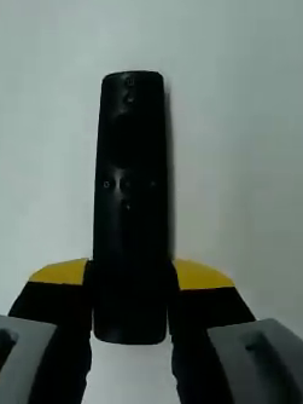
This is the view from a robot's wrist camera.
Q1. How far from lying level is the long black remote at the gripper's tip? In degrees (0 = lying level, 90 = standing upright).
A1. 1 deg

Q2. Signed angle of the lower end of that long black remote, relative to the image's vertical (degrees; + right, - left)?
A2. -1

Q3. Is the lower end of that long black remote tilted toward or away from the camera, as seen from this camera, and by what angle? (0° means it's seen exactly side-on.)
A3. 6 deg toward the camera

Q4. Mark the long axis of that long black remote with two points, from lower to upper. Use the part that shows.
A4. (x=127, y=344) and (x=133, y=71)

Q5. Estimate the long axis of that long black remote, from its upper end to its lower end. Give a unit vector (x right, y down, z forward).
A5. x=-0.01, y=0.99, z=-0.10

